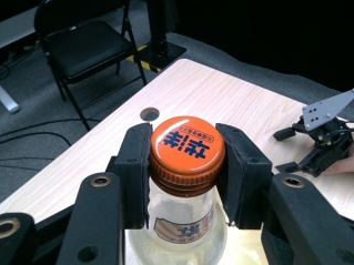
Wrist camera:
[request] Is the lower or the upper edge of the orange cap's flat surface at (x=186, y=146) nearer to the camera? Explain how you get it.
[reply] Normal (right, down, forward): (0.03, -0.69, -0.73)
Result: The lower edge.
